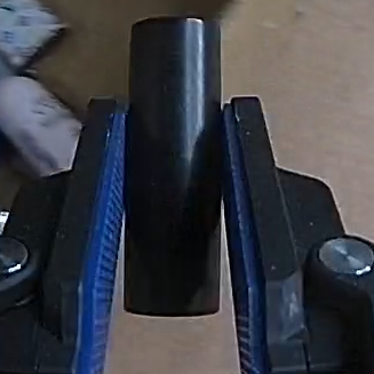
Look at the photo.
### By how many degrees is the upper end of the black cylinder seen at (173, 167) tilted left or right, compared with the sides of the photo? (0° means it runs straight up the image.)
right by 2°

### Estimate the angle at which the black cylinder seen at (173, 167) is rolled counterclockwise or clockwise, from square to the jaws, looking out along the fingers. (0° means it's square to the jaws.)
clockwise by 2°

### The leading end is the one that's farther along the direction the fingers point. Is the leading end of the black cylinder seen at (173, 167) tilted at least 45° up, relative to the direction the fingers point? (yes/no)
yes

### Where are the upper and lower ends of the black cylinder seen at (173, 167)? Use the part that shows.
(177, 18) and (169, 315)

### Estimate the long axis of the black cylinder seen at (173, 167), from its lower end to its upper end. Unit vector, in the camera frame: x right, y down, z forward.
x=0.02, y=-1.00, z=-0.01

